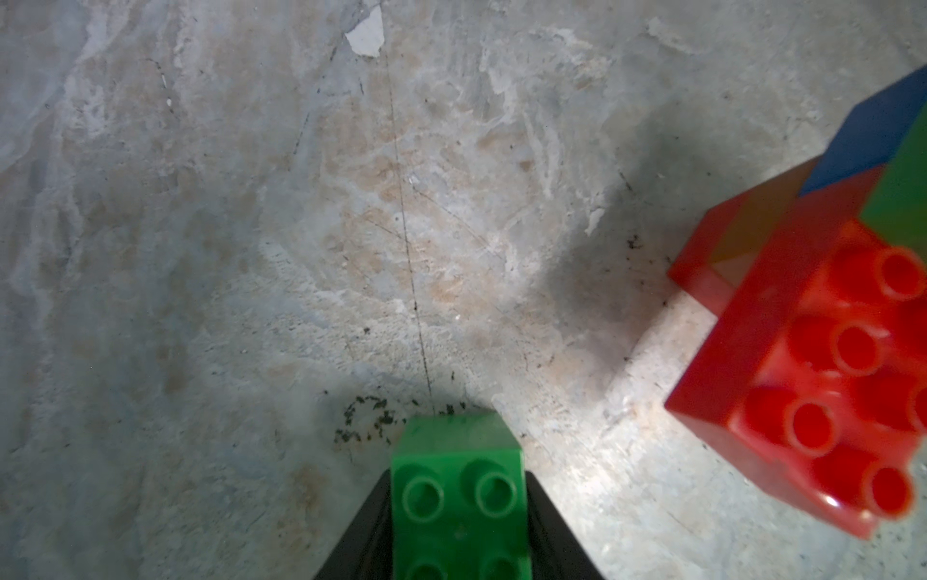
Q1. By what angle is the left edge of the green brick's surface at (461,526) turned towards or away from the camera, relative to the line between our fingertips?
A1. 0 degrees

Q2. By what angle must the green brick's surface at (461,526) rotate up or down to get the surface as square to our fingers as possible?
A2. Turn it down by 34 degrees

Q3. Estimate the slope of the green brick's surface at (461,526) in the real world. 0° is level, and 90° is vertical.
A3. 2 degrees

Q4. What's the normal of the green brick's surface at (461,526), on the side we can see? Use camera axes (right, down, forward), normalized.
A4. [0.01, -0.15, -0.99]

